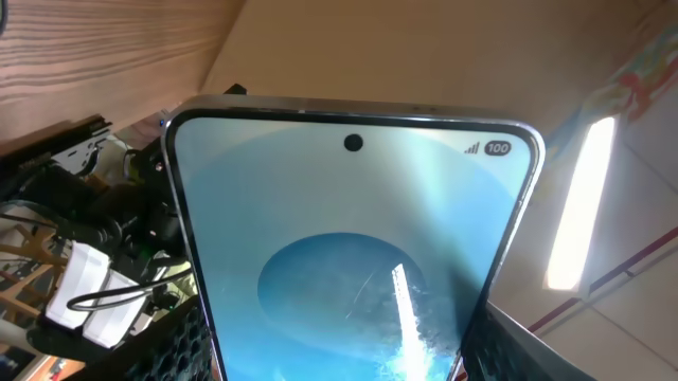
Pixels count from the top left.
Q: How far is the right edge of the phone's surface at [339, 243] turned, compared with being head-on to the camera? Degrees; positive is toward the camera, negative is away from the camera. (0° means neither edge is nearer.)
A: 0
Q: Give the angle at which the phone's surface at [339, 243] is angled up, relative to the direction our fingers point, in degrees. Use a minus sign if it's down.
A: -2
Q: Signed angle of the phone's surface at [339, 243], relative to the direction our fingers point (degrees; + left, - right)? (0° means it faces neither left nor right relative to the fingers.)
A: 0
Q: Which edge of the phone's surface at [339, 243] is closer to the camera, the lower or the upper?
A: the upper edge
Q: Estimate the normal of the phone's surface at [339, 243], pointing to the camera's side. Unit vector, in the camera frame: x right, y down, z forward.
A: (0.00, 0.46, -0.89)
